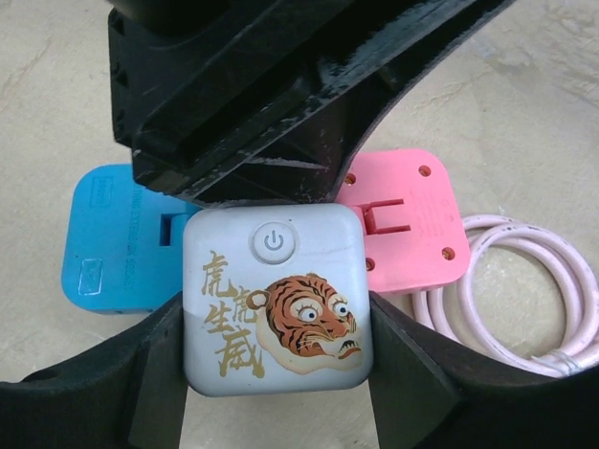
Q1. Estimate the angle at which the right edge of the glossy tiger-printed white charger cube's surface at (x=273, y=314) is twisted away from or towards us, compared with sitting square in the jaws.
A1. Away from us by 3 degrees.

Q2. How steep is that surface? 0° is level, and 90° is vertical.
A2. 2 degrees.

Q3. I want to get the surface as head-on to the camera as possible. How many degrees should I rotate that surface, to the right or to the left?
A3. Turn it to the left by 1 degree.

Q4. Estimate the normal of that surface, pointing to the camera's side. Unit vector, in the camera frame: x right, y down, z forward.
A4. (0.08, -0.21, -0.97)

